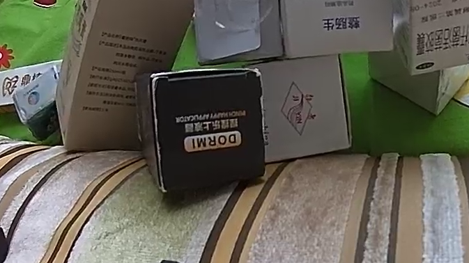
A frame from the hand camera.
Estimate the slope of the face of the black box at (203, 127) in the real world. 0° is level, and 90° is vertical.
46°
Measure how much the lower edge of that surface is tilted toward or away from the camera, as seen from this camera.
3° toward the camera
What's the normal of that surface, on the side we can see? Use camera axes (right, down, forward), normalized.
(0.20, -0.04, -0.98)
